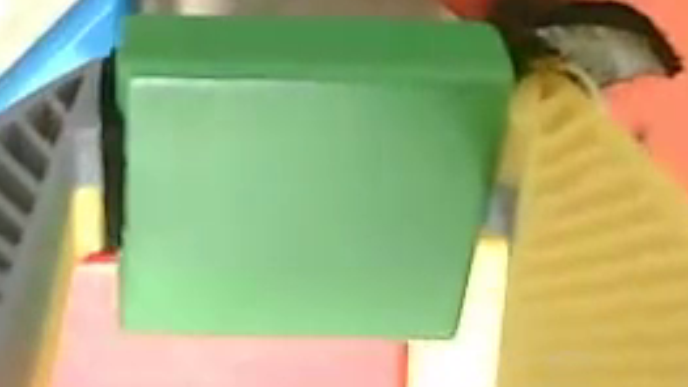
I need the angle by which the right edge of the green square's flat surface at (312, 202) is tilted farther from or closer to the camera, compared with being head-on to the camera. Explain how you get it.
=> Normal (right, down, forward): [0.10, 0.62, -0.78]
Result: farther from the camera by 6 deg
